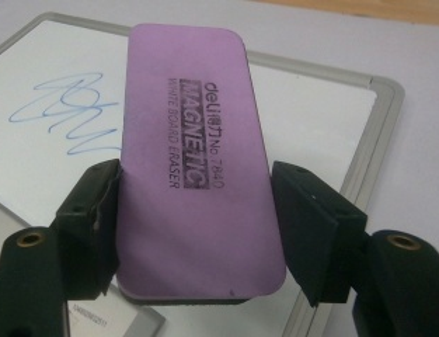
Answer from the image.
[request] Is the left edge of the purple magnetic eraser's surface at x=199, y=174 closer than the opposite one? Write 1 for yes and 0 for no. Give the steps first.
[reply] Normal (right, down, forward): (0.21, -0.44, -0.87)
Result: 1
